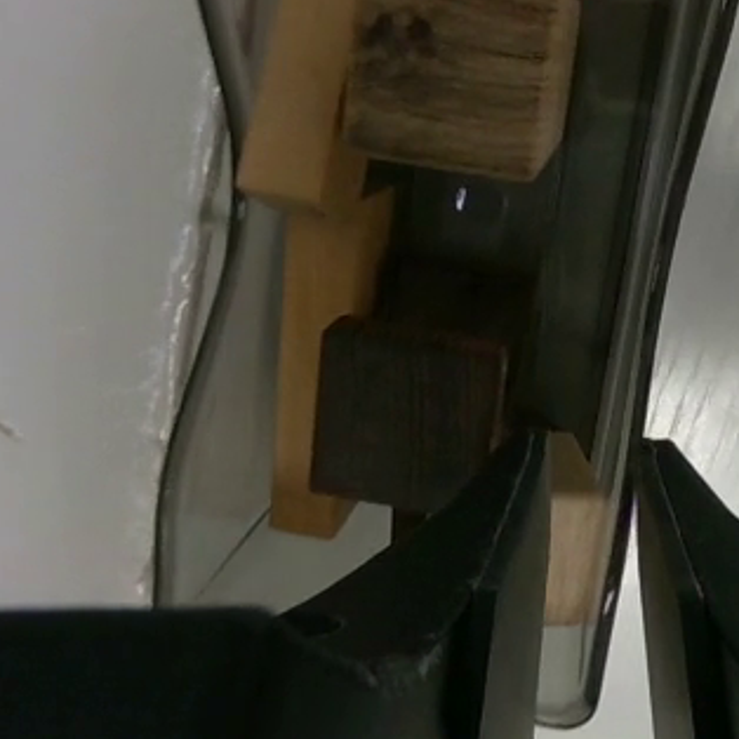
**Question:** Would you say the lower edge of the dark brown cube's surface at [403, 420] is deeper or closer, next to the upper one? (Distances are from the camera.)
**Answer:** Deeper.

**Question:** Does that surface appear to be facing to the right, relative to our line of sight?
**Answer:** No.

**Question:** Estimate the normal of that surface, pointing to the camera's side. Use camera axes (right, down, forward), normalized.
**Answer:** (-0.27, 0.29, -0.92)

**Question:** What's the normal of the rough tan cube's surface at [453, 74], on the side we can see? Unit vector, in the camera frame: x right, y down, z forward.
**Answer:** (-0.24, 0.34, -0.91)

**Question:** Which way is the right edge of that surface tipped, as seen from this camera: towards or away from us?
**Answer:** Towards.

